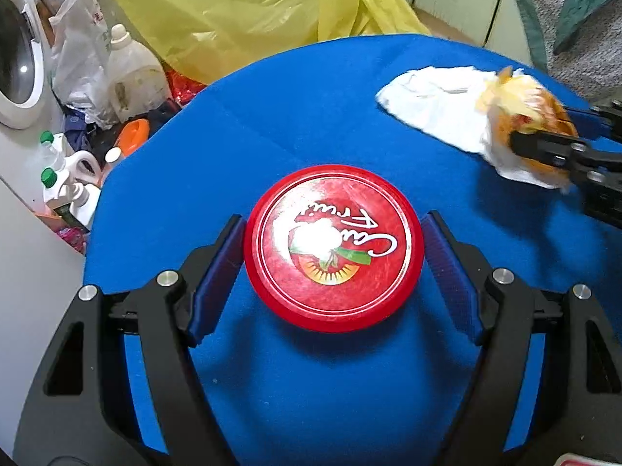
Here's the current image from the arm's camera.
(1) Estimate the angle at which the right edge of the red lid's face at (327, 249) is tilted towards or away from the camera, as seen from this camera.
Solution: 1° towards the camera.
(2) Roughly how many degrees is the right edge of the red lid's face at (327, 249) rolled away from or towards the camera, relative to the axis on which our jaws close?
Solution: 1° towards the camera.
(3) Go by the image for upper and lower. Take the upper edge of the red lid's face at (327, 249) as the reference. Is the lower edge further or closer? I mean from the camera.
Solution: Closer.
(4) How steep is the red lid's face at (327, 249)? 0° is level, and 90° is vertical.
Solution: 7°.
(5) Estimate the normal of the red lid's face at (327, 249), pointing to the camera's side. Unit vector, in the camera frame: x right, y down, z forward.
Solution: (-0.06, -0.31, -0.95)
